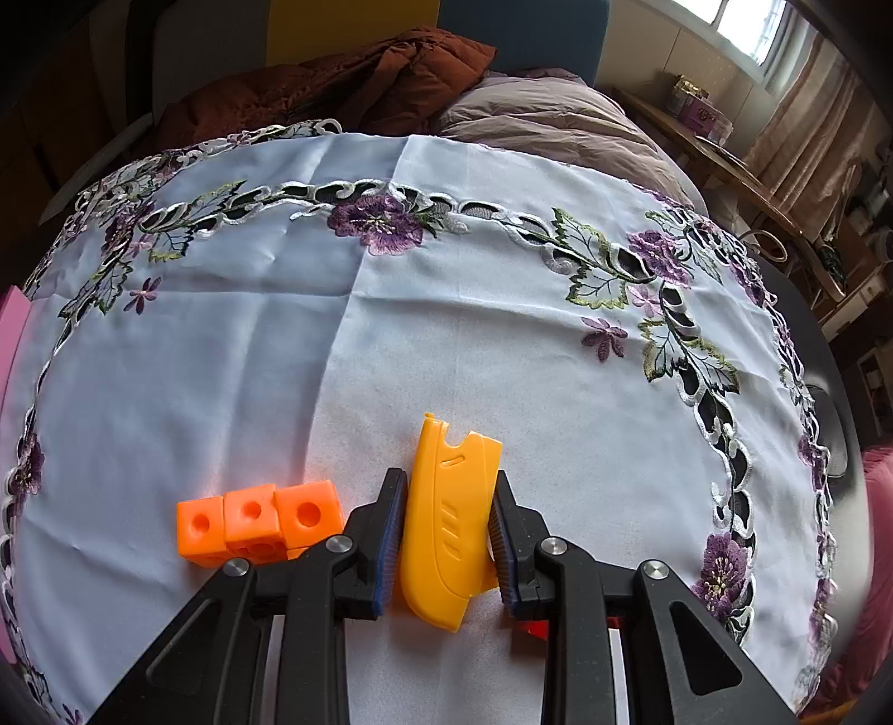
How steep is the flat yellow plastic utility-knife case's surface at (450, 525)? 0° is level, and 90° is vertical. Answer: 7 deg
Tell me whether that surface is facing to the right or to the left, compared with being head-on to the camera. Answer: to the right
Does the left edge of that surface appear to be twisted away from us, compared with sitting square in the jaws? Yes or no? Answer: no
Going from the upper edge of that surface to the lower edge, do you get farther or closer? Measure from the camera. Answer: closer
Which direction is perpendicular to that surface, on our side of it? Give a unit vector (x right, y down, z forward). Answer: [0.17, -0.59, -0.79]
